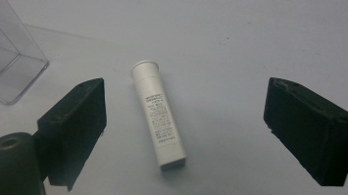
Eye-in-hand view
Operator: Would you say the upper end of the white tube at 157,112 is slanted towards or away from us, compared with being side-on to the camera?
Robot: Away.
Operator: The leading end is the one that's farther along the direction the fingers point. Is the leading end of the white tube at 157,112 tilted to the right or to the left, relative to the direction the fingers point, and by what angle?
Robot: Left by 21°.
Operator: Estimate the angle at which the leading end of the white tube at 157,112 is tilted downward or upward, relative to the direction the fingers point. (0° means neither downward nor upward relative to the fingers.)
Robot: Up by 35°.
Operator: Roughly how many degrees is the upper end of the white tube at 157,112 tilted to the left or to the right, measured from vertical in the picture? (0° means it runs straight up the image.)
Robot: Left by 18°.
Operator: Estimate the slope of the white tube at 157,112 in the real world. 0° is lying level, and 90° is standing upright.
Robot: 2°.
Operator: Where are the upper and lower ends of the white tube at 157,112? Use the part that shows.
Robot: 141,61 and 175,167
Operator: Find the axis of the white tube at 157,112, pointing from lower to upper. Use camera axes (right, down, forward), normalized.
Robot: (-0.32, -0.81, 0.49)
